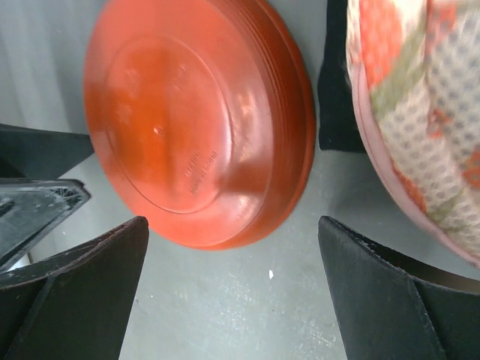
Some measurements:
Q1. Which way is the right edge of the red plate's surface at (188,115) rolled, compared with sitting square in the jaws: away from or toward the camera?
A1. toward

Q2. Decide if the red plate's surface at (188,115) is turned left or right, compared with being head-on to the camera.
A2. left

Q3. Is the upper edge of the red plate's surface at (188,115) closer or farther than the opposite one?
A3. closer

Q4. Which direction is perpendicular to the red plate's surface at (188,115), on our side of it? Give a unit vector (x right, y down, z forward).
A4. x=-0.53, y=0.32, z=-0.79

